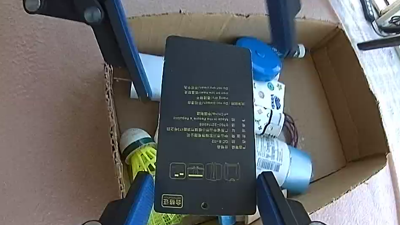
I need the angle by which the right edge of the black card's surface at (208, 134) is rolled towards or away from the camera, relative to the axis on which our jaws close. Away by 4°.
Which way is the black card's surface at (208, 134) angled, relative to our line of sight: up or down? Up.
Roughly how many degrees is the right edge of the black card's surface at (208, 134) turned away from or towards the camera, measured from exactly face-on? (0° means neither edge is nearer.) Away by 6°.
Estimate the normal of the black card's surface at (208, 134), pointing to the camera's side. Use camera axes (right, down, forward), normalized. x=0.06, y=-0.32, z=-0.94
